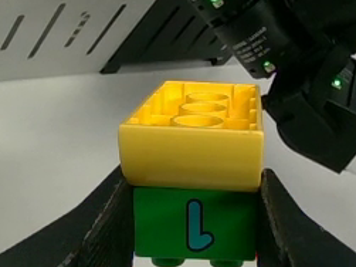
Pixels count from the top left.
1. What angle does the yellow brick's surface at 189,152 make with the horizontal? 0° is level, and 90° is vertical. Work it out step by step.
Normal (right, down, forward): (-0.10, 0.47, -0.88)
Up: (0.51, -0.50, -0.70)
Result: 71 degrees.
